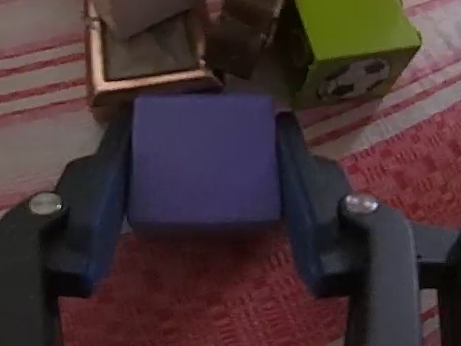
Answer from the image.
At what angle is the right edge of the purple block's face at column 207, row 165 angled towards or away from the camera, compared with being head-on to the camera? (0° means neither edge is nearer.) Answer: 2° away from the camera.
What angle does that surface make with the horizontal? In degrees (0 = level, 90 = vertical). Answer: 2°.
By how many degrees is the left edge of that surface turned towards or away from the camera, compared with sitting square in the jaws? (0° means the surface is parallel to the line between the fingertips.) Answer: 0°.
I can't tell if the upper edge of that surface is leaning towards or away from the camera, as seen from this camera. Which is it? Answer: Away from the camera.
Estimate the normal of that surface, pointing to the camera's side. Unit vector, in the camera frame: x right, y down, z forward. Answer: [0.08, -0.32, -0.95]
